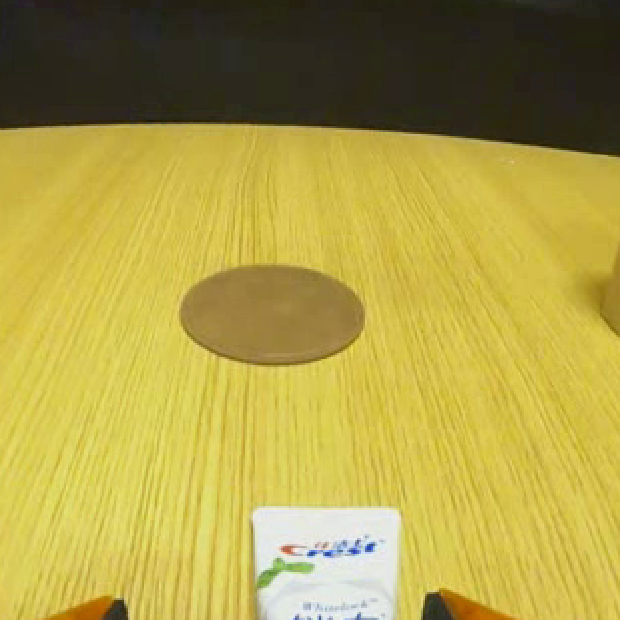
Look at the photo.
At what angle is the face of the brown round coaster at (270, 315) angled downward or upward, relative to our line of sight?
55 deg up
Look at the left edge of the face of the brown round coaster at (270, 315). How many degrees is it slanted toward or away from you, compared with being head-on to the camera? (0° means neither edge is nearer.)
5 deg toward
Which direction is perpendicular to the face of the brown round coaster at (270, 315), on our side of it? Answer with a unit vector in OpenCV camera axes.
x=0.08, y=-0.82, z=-0.56
